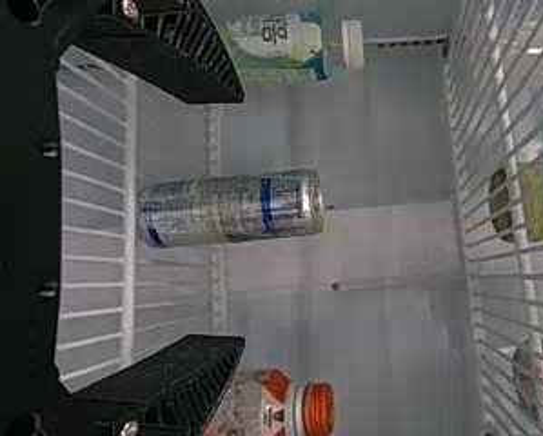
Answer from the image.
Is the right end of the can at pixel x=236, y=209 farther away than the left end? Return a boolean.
false
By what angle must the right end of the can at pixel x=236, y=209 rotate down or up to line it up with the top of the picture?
turn it 5 degrees down
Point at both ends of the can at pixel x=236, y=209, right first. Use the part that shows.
x=322, y=201 and x=137, y=219
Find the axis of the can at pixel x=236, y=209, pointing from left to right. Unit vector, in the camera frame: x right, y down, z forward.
(0.97, -0.10, -0.23)
